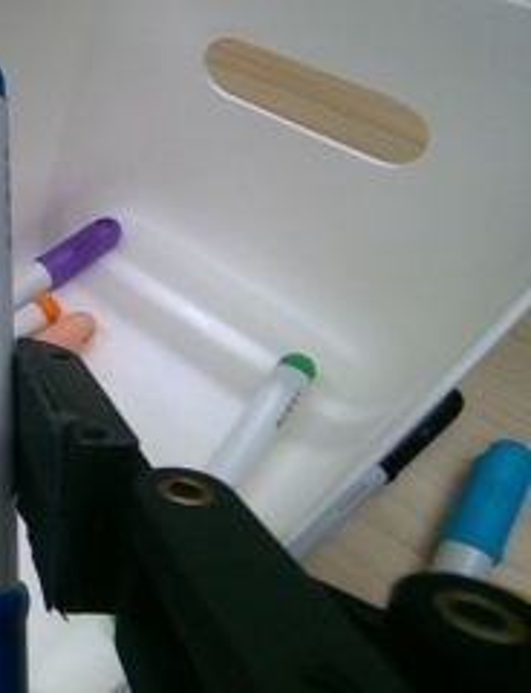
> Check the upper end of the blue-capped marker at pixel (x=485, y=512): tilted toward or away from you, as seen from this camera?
Away
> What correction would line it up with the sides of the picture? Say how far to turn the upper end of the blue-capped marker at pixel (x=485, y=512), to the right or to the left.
Turn it left by 23 degrees
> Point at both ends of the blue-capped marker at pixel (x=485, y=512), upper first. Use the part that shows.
(x=515, y=441) and (x=456, y=581)
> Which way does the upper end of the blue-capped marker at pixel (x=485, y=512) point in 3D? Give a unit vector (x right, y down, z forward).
[0.39, -0.78, 0.50]
